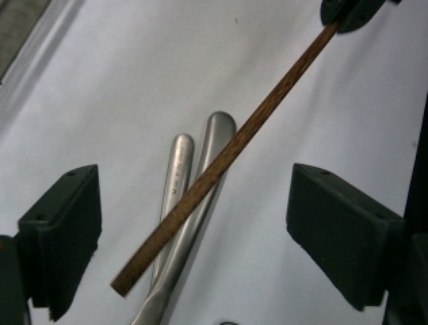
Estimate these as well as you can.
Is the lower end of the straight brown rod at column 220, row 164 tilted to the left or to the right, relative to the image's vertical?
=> left
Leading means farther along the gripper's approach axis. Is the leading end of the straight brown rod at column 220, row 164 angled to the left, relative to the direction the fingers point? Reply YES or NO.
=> NO
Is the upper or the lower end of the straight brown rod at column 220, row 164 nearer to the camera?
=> lower
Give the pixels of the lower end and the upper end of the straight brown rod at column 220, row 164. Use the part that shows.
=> column 116, row 291 and column 335, row 23
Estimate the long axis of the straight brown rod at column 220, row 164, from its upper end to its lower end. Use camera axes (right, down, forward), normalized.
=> x=-0.59, y=0.72, z=-0.37
